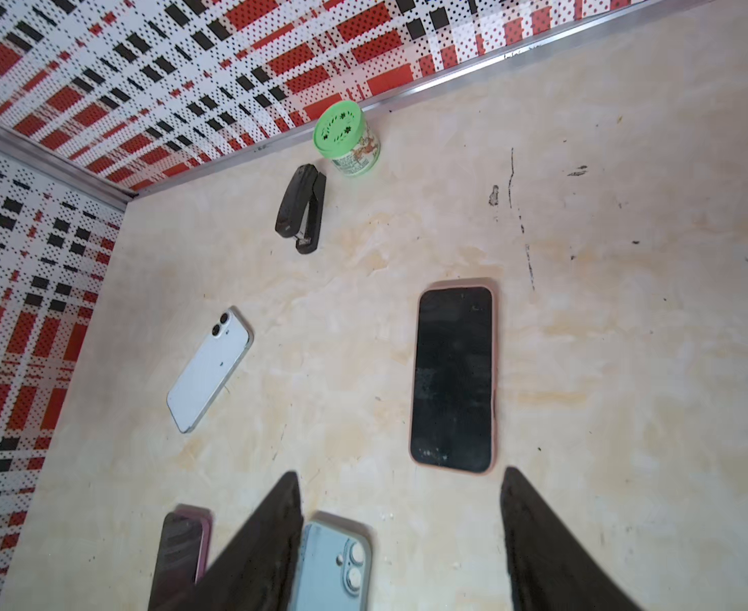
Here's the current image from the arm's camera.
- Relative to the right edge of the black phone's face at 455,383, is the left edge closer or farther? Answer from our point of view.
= farther
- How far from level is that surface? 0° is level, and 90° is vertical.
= 2°
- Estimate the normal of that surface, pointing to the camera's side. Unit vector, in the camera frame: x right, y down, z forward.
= (-0.50, -0.27, -0.82)
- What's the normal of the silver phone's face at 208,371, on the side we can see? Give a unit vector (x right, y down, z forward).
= (-0.48, -0.28, -0.83)
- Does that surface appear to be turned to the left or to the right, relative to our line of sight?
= left
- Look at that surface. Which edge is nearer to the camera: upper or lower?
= lower
